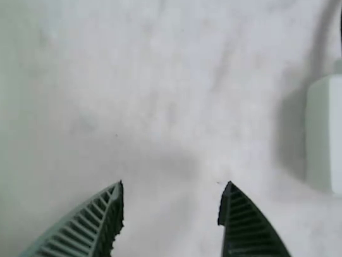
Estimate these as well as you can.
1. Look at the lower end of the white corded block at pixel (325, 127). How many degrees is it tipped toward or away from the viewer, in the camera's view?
1 degree away
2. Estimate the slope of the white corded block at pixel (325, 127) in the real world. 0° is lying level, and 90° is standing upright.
4 degrees
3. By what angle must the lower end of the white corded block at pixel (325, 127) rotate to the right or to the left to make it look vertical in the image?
turn it 2 degrees right
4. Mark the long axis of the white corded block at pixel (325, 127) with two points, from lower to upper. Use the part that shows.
(323, 192) and (326, 61)
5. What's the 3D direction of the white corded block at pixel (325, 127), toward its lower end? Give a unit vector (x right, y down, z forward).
[-0.01, 1.00, 0.01]
